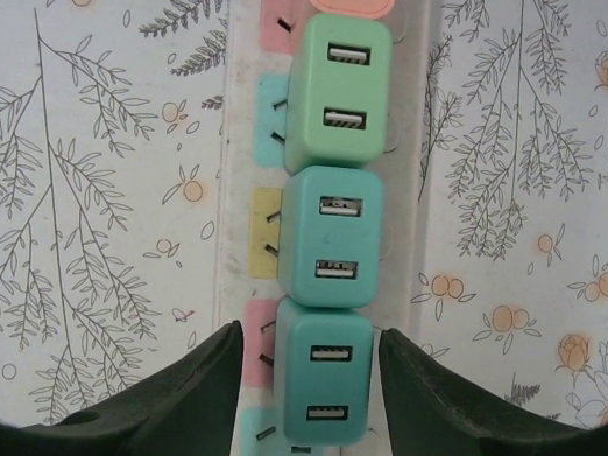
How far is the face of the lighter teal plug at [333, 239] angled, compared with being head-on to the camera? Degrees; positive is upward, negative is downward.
0
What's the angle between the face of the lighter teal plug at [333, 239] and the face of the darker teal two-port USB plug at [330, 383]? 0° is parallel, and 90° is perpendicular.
1 deg
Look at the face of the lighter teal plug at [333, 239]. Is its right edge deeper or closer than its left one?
deeper
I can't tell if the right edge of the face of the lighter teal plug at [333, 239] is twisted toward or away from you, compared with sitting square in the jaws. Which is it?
away
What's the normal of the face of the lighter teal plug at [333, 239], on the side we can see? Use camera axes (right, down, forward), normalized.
(0.13, -0.02, -0.99)
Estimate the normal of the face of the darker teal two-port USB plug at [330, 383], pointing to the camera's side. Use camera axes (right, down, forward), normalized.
(0.13, -0.01, -0.99)
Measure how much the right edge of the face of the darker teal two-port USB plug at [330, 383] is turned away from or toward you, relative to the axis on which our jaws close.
9 deg away
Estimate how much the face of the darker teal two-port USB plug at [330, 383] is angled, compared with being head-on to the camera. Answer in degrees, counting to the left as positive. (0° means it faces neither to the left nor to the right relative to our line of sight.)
-11
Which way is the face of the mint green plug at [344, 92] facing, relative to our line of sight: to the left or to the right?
right
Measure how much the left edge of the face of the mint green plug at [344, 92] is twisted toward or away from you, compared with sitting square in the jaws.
9 deg toward
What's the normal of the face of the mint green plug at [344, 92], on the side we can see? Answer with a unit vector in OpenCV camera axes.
(0.13, -0.05, -0.99)
